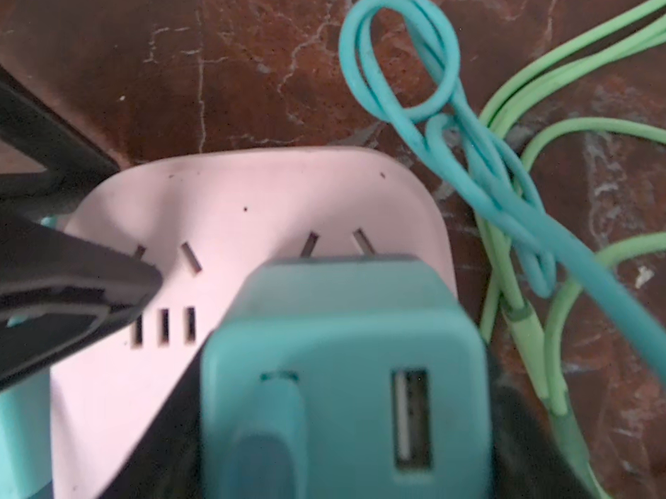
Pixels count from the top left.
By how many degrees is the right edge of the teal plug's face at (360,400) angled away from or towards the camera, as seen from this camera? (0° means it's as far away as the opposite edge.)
3 degrees away
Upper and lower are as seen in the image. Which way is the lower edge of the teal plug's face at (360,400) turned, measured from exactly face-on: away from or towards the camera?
Away
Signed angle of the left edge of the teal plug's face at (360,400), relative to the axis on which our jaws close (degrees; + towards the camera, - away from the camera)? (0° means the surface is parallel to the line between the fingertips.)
0
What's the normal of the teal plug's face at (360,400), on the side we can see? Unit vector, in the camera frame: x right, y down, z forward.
x=-0.01, y=0.12, z=-0.99
